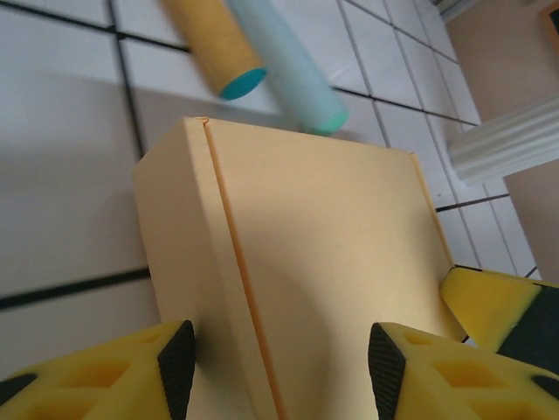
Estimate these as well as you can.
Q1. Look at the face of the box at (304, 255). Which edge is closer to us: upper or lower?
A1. Lower

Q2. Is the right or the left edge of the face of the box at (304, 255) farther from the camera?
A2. Right

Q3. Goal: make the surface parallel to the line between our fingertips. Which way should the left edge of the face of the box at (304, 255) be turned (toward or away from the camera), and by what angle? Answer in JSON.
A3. {"turn": "away", "degrees": 42}

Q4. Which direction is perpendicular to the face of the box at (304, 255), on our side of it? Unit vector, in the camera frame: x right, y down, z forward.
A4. [0.67, -0.31, -0.67]

